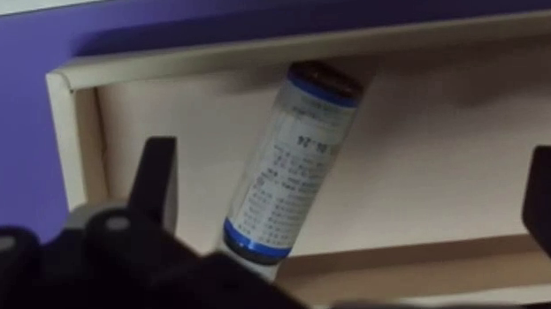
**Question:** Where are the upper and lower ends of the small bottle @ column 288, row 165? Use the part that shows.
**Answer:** column 333, row 67 and column 242, row 266

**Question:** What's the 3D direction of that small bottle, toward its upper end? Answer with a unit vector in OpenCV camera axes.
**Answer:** (0.39, -0.86, -0.32)

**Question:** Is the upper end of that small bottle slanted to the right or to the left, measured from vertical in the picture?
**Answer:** To the right

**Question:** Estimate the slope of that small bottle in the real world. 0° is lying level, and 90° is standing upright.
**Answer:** 4°

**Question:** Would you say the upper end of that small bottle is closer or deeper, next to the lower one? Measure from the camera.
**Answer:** Closer

